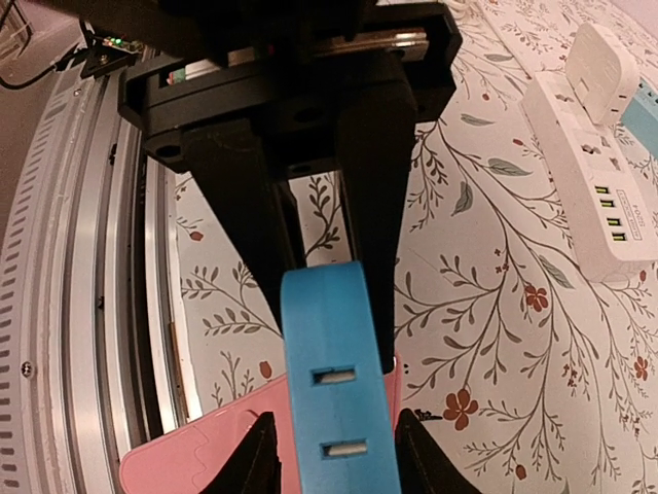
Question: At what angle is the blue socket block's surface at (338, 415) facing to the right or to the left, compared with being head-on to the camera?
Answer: Left by 4°

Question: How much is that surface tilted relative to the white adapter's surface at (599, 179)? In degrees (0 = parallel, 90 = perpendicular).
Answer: 3°

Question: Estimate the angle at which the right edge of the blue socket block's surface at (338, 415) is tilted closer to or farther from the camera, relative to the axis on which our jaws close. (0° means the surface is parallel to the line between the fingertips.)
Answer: Closer by 4°

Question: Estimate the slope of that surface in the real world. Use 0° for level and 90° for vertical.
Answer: 3°

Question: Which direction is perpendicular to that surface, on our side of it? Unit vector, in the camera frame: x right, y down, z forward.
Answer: [-0.09, -0.47, -0.88]

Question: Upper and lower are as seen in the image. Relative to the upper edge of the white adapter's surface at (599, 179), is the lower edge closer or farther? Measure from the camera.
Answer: Closer

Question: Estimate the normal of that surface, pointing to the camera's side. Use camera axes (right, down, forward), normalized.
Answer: [-0.06, -0.44, -0.90]

